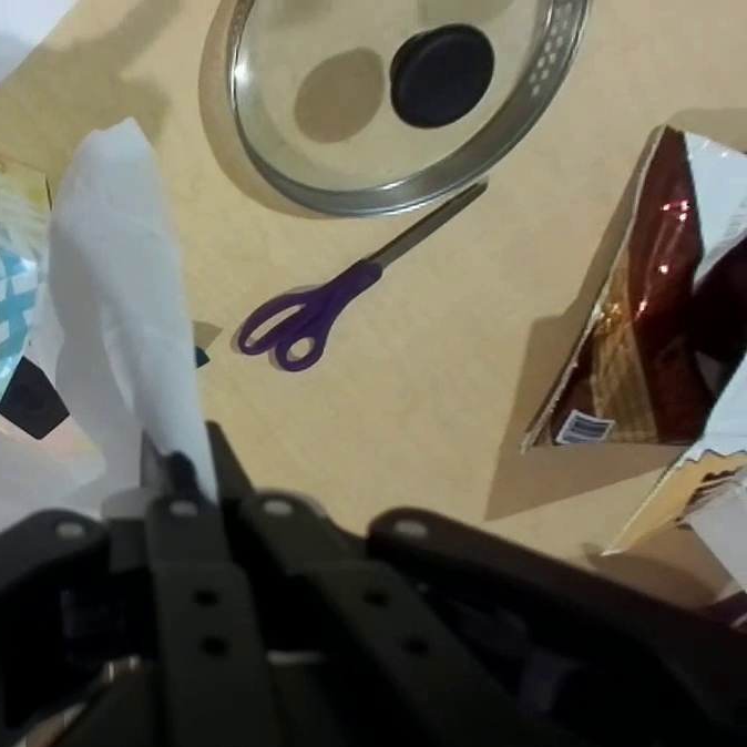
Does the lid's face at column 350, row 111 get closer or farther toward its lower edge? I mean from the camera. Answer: farther
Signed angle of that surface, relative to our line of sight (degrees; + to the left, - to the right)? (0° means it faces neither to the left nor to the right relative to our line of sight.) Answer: -22
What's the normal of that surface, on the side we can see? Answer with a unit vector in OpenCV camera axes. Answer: (0.36, 0.60, -0.72)
